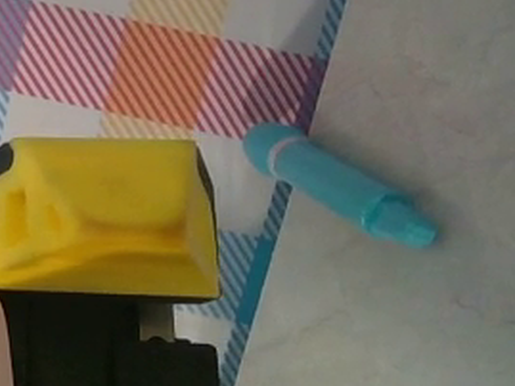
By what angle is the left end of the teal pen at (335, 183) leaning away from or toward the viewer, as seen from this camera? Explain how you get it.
Ends: left (249, 129); right (431, 244)
Axis, right to left (right, down, forward): (-0.39, -0.34, 0.86)
Result: Away by 57 deg.
